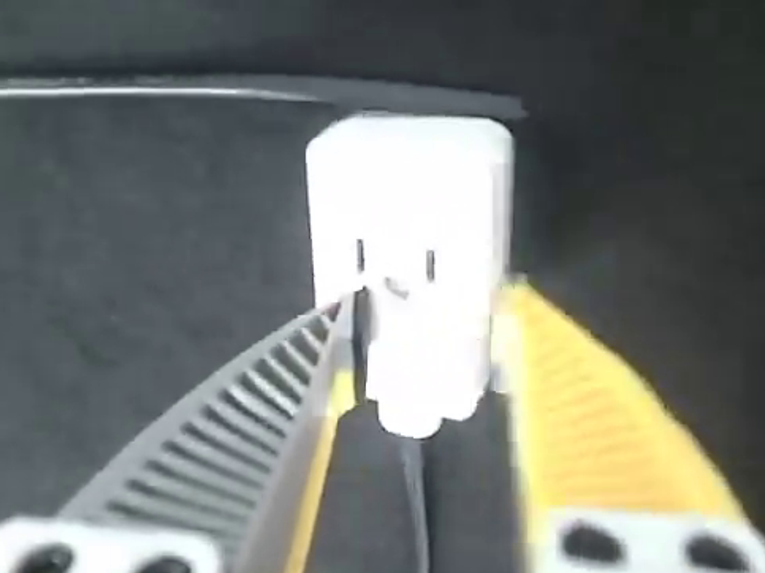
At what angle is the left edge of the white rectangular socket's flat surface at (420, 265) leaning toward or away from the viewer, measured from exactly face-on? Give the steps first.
Normal (right, down, forward): (-0.24, 0.44, -0.87)
Result: Away from the viewer by 12 deg
